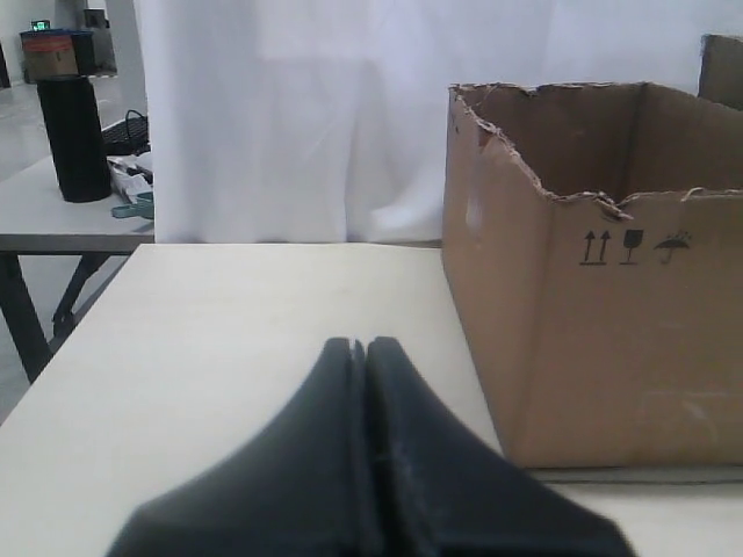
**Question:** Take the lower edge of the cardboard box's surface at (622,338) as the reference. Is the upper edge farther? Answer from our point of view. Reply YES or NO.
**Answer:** NO

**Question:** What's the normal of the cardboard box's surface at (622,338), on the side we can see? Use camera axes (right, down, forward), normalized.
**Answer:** x=0.00, y=0.48, z=-0.88

